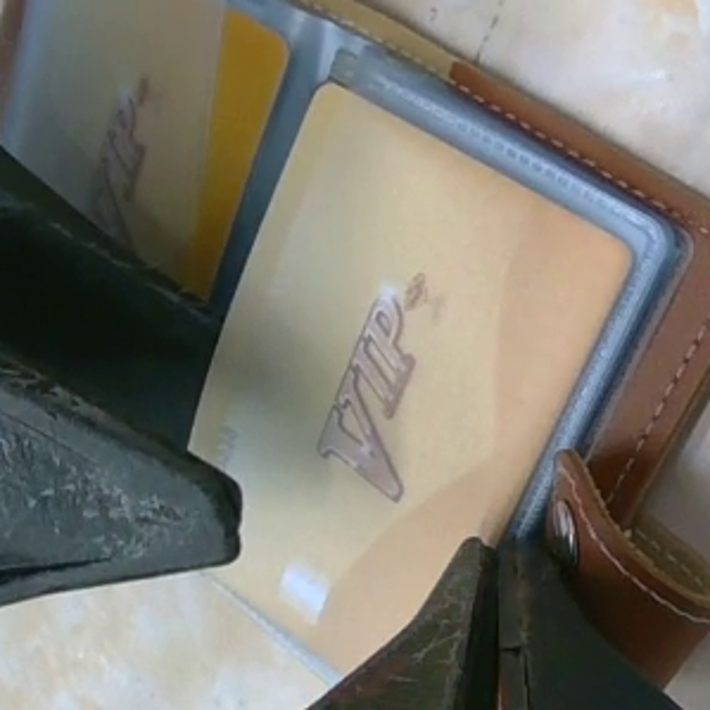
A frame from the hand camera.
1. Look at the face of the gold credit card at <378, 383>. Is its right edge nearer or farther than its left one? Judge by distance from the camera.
nearer
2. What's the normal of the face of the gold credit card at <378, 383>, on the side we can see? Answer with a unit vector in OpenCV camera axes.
x=-0.58, y=0.08, z=-0.81
